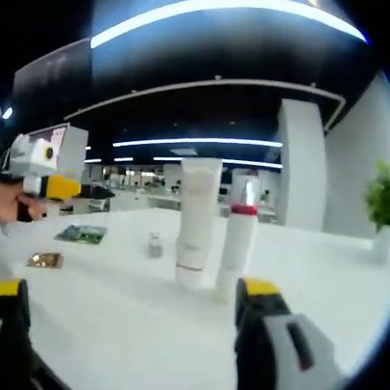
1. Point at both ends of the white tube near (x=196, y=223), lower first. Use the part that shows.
(x=186, y=288) and (x=201, y=157)
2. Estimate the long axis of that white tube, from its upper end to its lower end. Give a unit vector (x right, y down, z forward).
(-0.08, 1.00, -0.04)
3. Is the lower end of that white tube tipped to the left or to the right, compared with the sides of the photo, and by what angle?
6° left
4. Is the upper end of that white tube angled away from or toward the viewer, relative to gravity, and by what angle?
3° away
